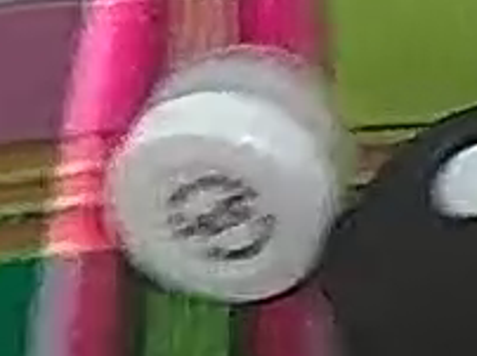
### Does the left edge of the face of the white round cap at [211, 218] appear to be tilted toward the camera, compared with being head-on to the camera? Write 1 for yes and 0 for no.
0

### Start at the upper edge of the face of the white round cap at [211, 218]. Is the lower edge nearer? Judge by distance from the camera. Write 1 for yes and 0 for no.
0

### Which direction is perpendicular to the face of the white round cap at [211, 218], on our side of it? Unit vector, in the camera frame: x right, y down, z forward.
(-0.26, 0.56, -0.79)

